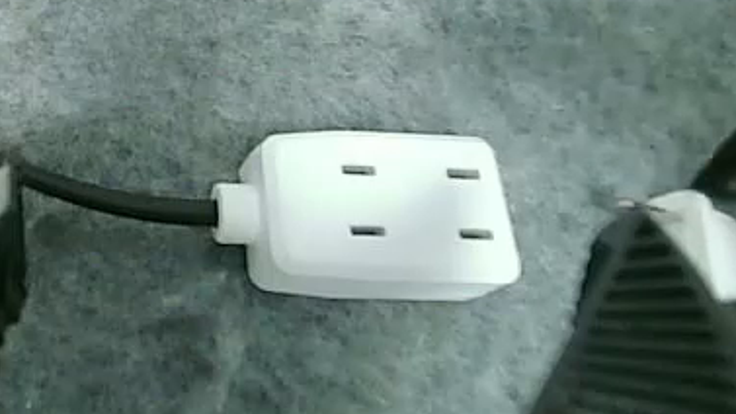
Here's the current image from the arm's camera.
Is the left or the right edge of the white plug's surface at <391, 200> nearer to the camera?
The left edge.
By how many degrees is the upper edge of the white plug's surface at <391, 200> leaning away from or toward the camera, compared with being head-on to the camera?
19 deg away from the camera.
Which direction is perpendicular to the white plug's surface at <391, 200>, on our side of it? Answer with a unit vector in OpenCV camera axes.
x=0.37, y=-0.29, z=-0.88
